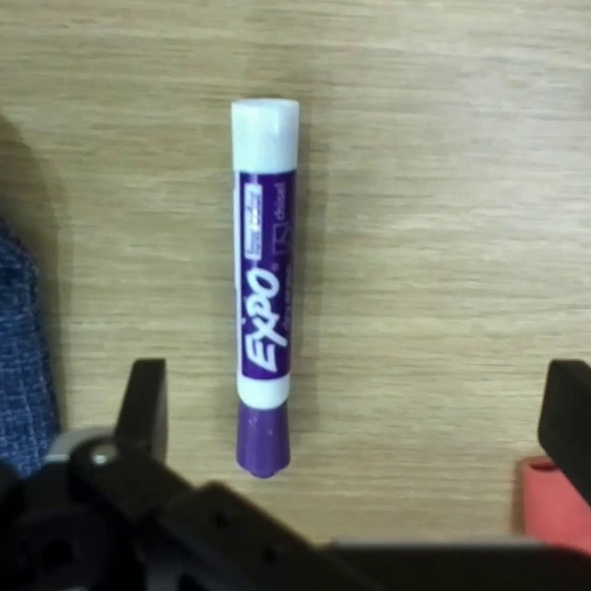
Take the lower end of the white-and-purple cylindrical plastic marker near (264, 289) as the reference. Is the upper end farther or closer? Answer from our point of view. Closer.
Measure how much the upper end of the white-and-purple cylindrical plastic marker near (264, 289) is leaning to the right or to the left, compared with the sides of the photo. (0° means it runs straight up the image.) 0 degrees.
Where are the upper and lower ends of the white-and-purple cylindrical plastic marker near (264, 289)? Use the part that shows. (264, 98) and (265, 477)
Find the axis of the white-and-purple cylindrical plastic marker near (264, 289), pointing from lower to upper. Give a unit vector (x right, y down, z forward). [0.01, -0.93, -0.37]
